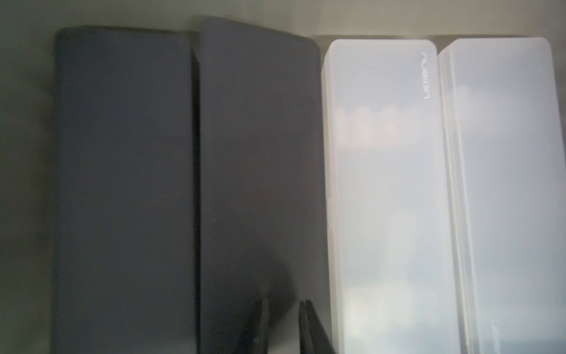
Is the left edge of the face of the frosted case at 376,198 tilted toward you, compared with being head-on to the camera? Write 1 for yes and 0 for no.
1
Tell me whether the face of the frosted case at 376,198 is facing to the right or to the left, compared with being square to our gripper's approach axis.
right
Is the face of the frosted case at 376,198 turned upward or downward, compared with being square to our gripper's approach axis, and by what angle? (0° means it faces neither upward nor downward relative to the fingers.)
32 deg up
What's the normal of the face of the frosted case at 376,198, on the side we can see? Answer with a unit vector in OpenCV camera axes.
(0.13, -0.14, -0.98)
